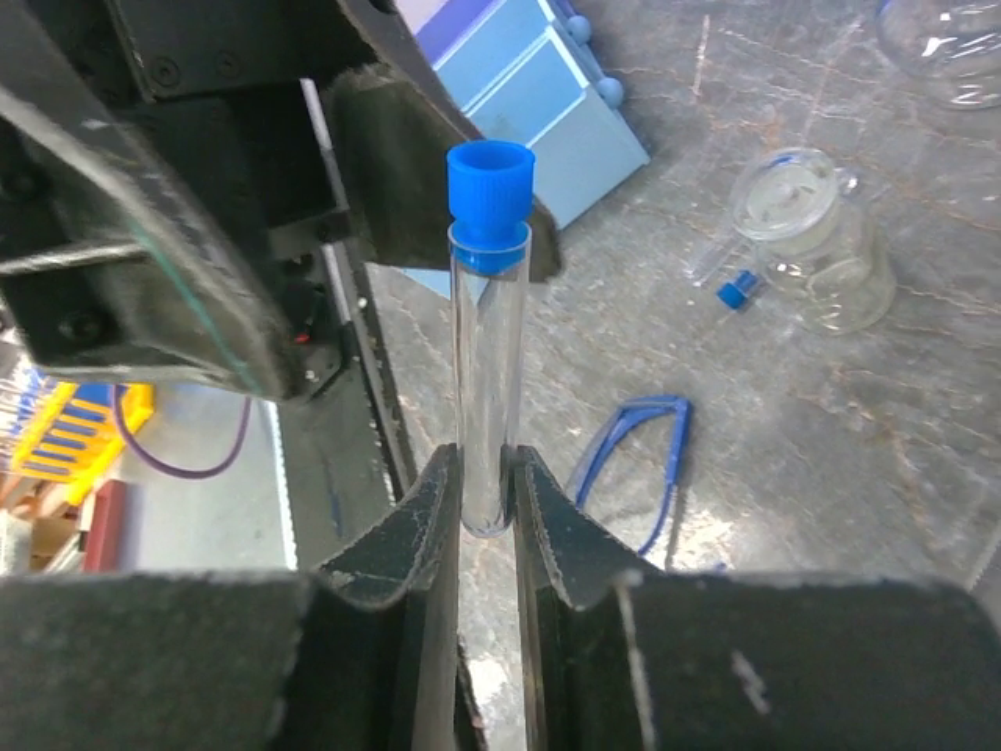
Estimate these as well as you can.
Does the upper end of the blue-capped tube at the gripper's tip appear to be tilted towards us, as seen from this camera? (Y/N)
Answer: Y
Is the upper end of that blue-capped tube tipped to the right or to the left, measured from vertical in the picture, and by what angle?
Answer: Right by 1 deg.
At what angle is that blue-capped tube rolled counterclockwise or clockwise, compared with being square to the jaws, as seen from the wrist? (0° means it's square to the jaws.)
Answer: CW by 2 deg.
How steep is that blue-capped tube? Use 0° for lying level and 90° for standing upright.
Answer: 43 deg.
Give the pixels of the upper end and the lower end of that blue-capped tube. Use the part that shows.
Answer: x=493, y=141 and x=485, y=535
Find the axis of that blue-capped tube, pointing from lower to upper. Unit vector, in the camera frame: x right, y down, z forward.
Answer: (0.03, -0.76, -0.64)
